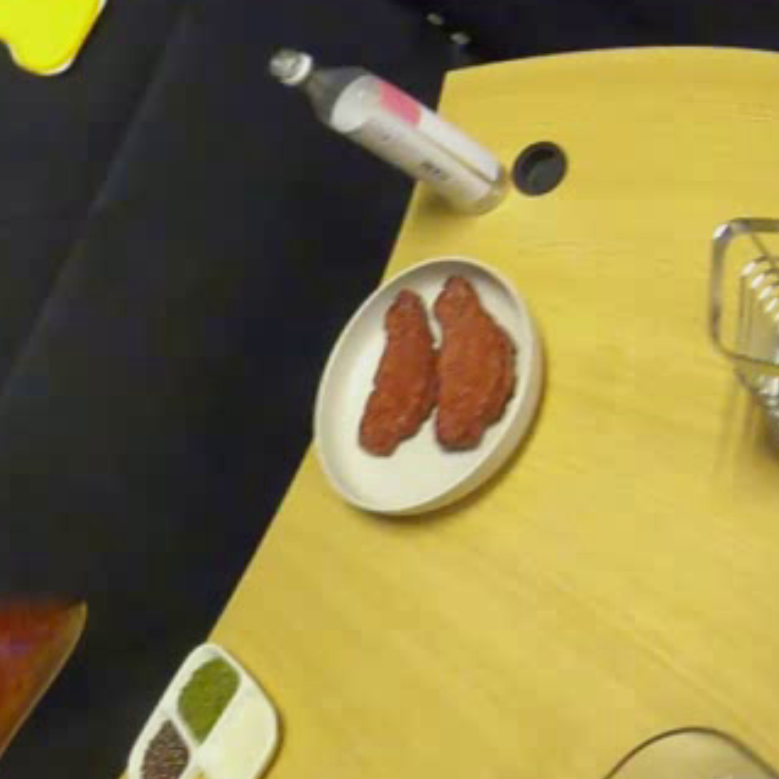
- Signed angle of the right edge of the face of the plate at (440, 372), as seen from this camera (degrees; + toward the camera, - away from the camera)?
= 42
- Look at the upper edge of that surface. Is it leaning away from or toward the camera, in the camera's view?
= away
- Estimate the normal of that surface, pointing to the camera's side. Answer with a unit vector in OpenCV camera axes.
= x=-0.67, y=-0.32, z=-0.67
